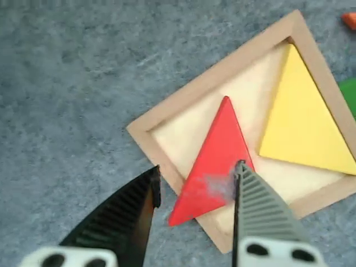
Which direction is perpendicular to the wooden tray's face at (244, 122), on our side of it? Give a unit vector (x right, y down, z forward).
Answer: [-0.06, 0.31, -0.95]
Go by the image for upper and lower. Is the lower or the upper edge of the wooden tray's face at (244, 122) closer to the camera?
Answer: the upper edge
